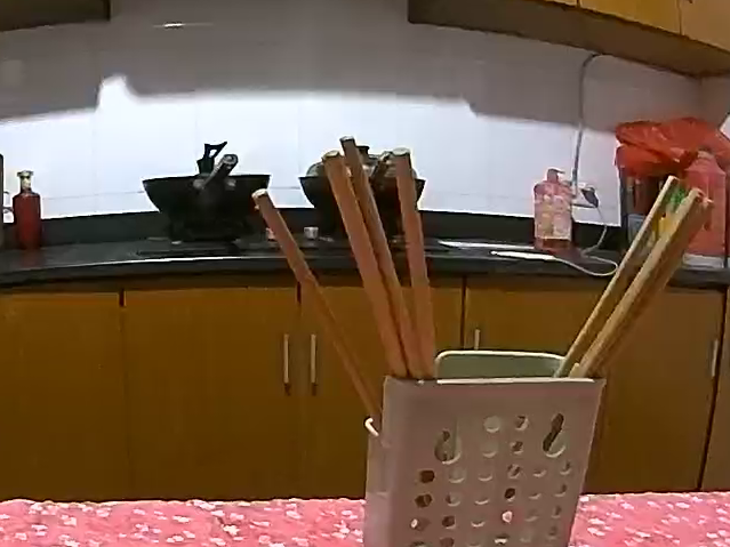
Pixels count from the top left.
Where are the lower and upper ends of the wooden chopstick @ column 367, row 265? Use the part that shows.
column 401, row 379 and column 330, row 153
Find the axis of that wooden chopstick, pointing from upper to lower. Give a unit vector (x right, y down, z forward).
(0.27, 0.89, 0.36)
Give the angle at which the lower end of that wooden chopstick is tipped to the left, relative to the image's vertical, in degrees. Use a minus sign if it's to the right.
-18
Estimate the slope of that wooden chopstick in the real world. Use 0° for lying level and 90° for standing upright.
66 degrees
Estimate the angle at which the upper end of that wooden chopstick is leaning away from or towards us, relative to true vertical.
17 degrees towards
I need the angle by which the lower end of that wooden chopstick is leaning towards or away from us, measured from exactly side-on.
21 degrees away
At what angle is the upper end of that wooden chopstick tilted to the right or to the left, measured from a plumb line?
18 degrees left
